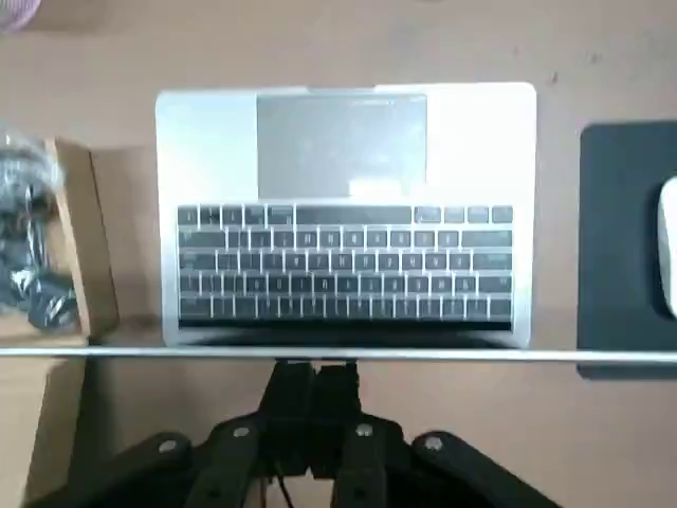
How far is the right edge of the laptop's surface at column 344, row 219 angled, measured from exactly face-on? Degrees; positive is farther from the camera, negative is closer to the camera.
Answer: -3
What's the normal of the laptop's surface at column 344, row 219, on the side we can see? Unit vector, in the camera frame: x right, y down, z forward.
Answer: x=-0.07, y=0.06, z=-1.00
